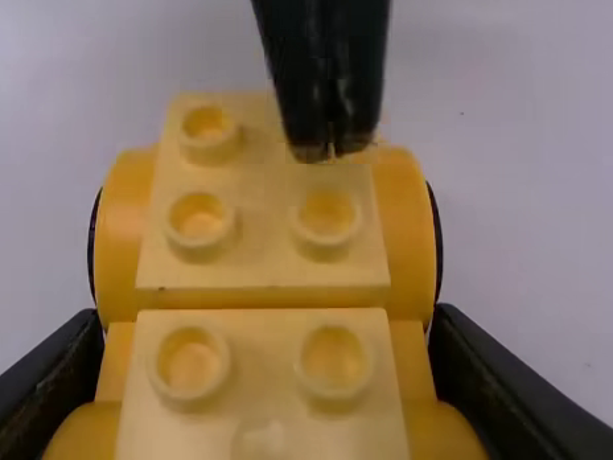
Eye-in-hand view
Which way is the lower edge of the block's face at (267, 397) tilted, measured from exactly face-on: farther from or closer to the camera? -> closer to the camera
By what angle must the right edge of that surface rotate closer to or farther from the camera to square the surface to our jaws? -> turn it farther from the camera by 1 deg
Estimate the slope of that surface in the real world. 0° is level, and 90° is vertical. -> 4 deg
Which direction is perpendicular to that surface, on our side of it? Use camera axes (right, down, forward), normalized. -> (0.04, -0.46, -0.89)
